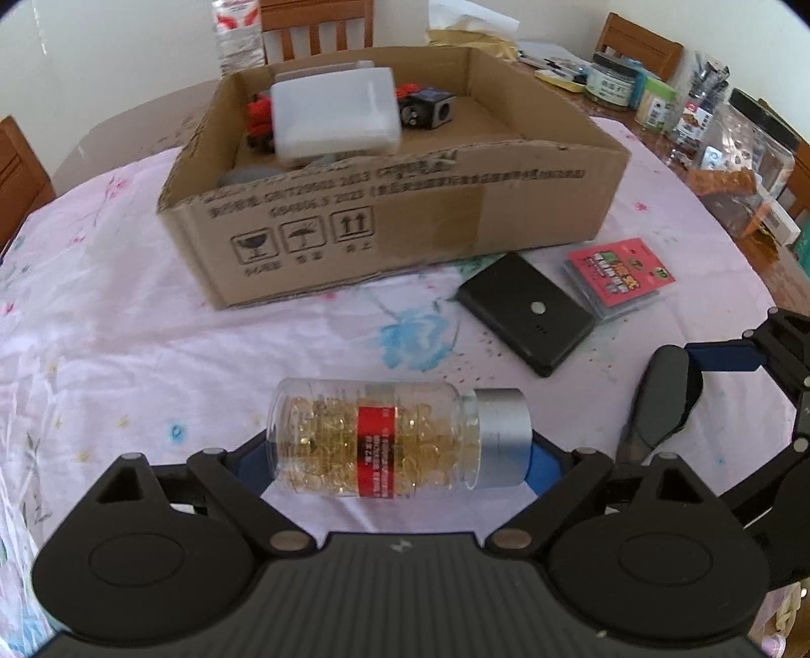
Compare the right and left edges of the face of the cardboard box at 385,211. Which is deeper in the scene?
right

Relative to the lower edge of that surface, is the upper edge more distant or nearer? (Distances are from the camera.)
nearer

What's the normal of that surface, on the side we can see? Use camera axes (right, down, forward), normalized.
(0.26, 0.80, -0.54)

